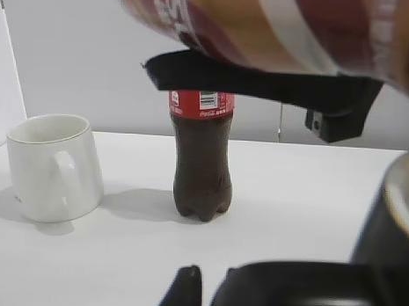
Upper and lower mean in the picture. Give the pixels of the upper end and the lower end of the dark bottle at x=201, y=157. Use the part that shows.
x=199, y=91 and x=202, y=221

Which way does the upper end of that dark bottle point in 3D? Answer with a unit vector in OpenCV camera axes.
(-0.02, -0.91, -0.42)

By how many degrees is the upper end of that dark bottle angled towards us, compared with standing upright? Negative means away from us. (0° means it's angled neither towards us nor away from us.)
0

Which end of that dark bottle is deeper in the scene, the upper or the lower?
the lower end

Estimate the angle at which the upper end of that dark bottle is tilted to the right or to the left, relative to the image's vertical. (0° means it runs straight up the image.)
to the left by 1°

